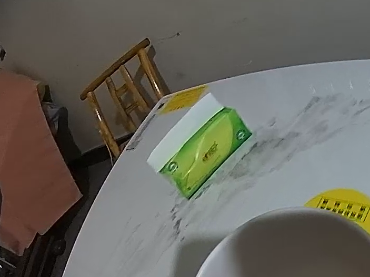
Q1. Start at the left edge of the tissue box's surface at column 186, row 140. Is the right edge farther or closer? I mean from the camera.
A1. closer

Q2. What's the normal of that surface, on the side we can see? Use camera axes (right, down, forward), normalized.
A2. (-0.33, -0.30, -0.89)

